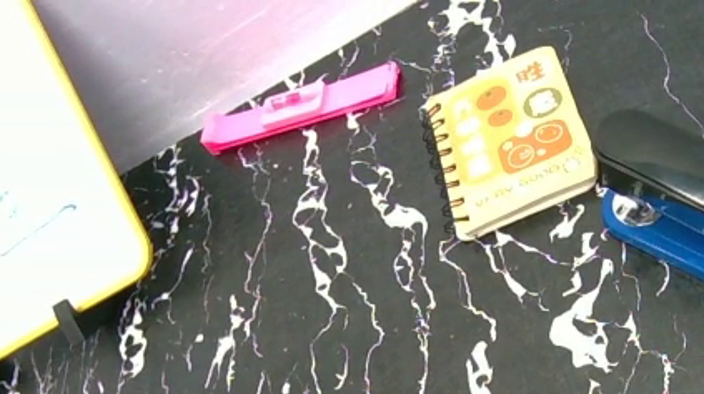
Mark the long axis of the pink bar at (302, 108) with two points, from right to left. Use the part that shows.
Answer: (401, 78) and (200, 139)
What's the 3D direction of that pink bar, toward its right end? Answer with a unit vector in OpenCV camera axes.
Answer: (0.86, -0.21, -0.47)
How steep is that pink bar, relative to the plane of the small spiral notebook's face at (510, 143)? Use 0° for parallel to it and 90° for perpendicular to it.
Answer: 1 degree
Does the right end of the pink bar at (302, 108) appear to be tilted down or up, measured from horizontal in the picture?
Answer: up
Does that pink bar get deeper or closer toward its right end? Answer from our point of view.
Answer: closer
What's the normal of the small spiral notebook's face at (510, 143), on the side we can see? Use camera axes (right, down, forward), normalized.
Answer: (-0.51, -0.56, -0.65)
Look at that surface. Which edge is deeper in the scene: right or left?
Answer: left
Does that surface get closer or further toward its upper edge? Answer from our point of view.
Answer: further
